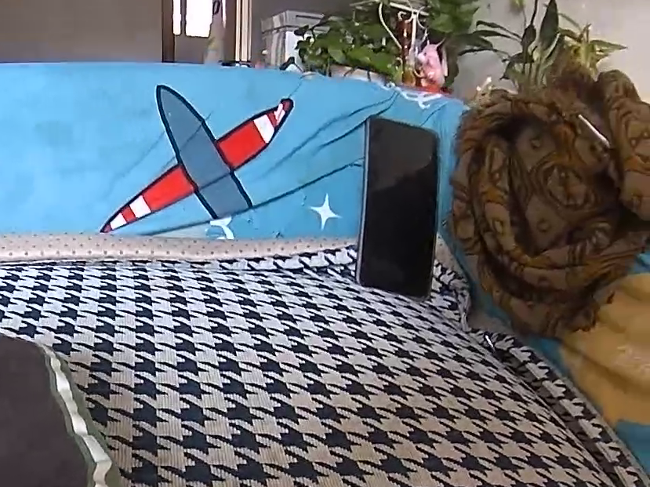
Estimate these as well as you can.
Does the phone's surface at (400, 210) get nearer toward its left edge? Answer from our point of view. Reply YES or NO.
YES

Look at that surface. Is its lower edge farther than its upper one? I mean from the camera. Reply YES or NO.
NO

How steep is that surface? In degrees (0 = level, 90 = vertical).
65°

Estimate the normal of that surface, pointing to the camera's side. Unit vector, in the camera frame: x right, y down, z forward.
x=0.20, y=-0.12, z=-0.97

